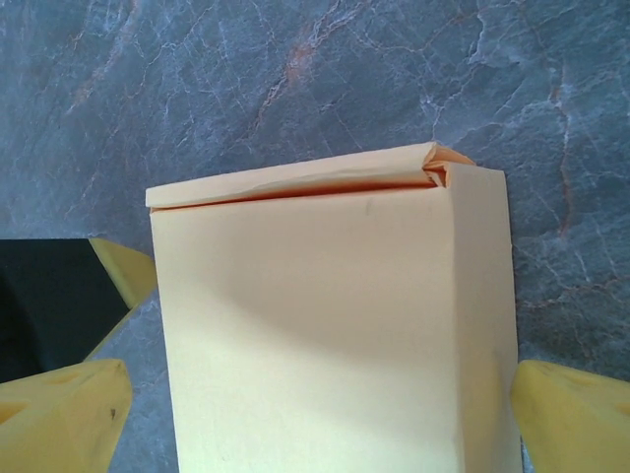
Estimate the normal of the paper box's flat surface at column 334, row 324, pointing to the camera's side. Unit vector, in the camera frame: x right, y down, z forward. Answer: (-0.56, 0.11, -0.82)
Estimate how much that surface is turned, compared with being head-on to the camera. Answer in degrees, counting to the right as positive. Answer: -33
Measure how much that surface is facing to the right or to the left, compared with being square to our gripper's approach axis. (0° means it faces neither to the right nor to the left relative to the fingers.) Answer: 35 degrees to the left
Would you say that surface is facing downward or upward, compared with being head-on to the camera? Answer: Downward
